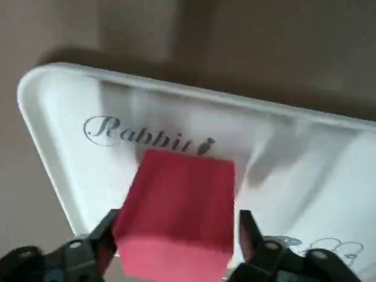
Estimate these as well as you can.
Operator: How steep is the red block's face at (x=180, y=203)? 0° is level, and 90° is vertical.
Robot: 89 degrees
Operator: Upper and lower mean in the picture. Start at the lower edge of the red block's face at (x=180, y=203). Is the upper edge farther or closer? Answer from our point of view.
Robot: Farther
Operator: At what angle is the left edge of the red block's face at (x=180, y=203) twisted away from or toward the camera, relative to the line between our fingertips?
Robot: 5 degrees toward
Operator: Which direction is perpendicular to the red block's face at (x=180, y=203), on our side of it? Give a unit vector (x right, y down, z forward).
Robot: x=0.06, y=-0.75, z=-0.66
